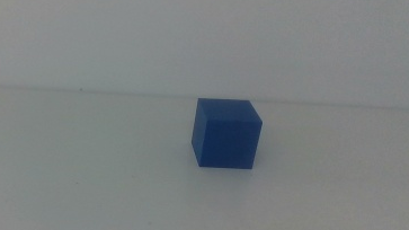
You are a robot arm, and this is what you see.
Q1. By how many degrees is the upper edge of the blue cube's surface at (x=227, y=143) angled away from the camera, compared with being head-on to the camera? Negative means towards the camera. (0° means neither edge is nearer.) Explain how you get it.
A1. Normal (right, down, forward): x=0.12, y=0.49, z=-0.86
Result: -33

